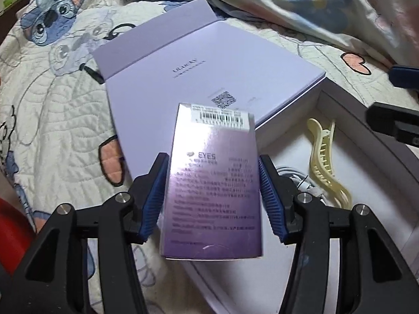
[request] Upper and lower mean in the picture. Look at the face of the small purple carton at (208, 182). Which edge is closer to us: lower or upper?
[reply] the lower edge
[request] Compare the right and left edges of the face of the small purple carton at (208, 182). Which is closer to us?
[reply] the left edge
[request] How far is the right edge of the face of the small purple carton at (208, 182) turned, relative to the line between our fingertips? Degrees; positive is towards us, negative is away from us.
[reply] -8
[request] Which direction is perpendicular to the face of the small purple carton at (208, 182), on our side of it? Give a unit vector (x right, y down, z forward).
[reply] [0.15, -0.46, -0.88]
